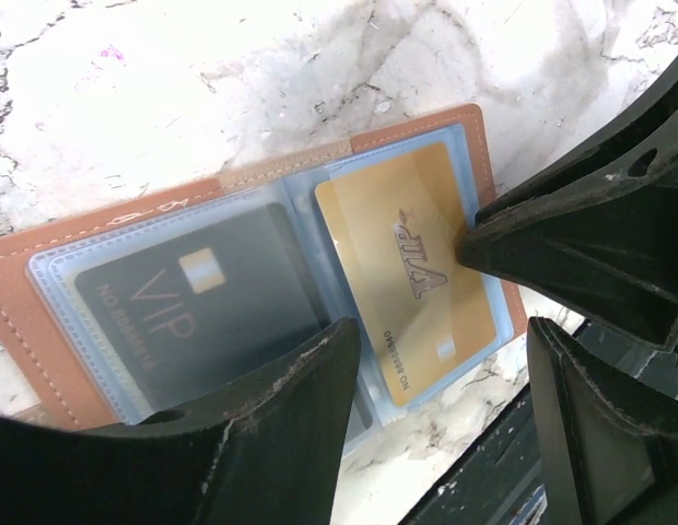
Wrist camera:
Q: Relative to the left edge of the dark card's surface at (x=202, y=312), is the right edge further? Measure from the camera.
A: yes
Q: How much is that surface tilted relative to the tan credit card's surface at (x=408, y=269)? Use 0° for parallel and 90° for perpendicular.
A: 0 deg
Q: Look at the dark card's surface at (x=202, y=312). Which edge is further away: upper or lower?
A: lower
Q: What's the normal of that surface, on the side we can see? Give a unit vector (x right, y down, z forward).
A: x=0.40, y=0.16, z=-0.90
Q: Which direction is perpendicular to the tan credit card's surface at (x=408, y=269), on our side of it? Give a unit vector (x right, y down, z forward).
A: x=0.40, y=0.16, z=-0.90
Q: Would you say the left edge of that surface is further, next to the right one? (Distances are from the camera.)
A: no
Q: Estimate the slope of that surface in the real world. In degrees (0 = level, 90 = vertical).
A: 1 deg
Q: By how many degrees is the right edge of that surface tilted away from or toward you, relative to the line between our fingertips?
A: 38 deg away
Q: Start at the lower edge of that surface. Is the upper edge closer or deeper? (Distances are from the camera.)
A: closer
